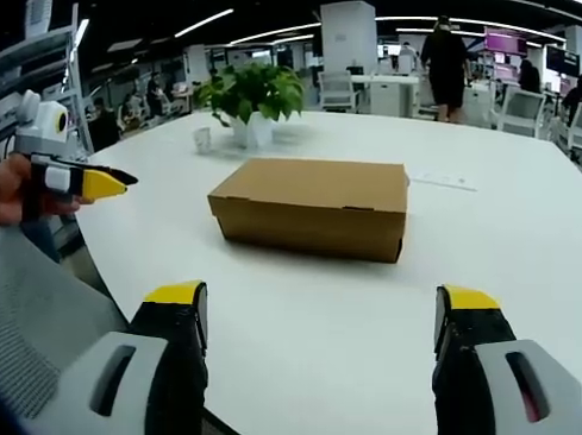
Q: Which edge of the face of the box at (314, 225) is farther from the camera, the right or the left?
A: Left
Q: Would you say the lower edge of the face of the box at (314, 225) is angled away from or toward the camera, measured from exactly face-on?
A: Away
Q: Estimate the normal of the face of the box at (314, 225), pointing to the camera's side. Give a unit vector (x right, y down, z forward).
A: [-0.35, 0.60, -0.72]
